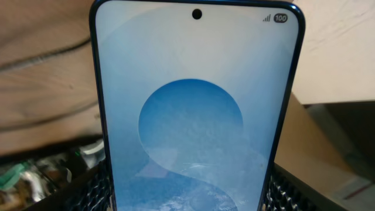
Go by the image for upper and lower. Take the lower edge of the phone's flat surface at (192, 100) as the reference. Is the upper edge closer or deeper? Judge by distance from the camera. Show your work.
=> Normal (right, down, forward): [-0.04, 0.33, -0.94]
Result: closer
